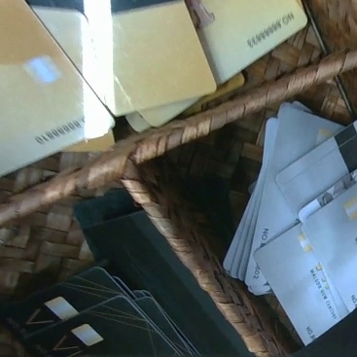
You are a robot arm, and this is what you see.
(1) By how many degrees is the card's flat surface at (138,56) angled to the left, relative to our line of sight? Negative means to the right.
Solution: 14
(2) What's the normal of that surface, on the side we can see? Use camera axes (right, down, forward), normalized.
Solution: (-0.19, 0.22, -0.96)
